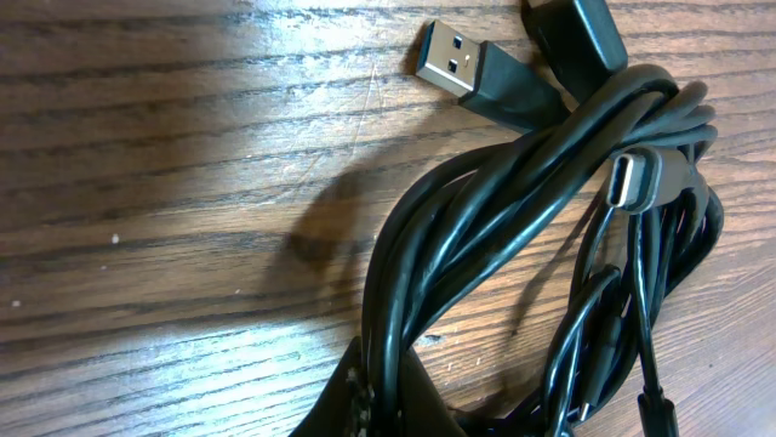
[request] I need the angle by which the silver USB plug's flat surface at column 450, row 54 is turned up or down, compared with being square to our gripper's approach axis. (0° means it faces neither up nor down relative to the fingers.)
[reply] 18 deg up
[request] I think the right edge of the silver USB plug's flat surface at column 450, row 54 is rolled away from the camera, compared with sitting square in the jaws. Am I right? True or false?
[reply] True
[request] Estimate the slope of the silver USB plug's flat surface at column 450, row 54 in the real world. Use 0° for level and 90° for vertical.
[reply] 14 deg
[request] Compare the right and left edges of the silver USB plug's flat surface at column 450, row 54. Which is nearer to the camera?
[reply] The left edge
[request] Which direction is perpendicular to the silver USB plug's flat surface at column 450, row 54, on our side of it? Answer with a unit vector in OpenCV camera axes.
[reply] [0.51, 0.13, -0.85]
